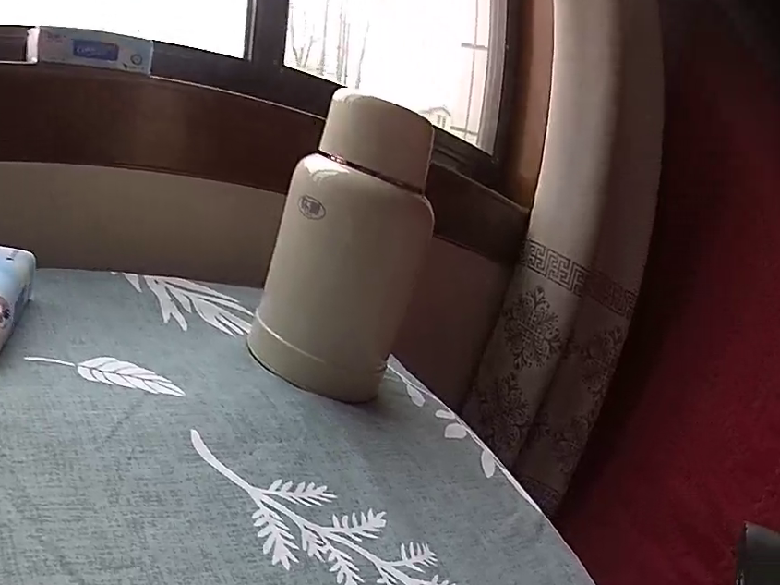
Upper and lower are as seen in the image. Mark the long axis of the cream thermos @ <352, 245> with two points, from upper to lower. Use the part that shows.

<384, 99> and <306, 391>

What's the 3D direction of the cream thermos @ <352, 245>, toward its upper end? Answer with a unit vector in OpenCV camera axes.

[0.35, -0.93, -0.10]

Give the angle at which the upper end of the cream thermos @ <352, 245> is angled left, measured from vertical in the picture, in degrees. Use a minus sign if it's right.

-15

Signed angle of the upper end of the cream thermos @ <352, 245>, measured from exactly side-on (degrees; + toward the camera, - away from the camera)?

3

